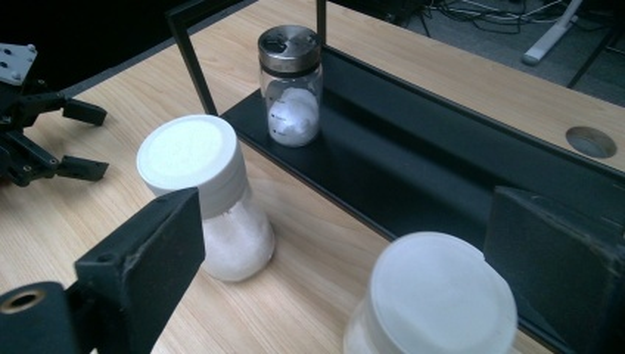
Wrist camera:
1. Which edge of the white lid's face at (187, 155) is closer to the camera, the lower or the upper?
lower
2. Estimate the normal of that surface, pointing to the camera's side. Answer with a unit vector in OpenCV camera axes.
x=-0.05, y=-0.60, z=-0.80
